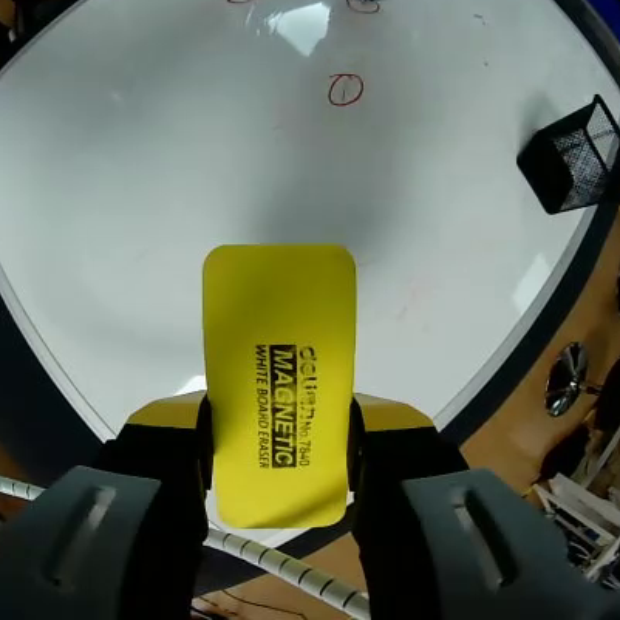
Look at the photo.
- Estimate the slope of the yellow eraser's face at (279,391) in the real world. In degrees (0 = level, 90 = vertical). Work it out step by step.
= Normal (right, down, forward): (0.10, 0.06, -0.99)
Up: (0.13, 0.11, -0.98)
Result: 4 degrees
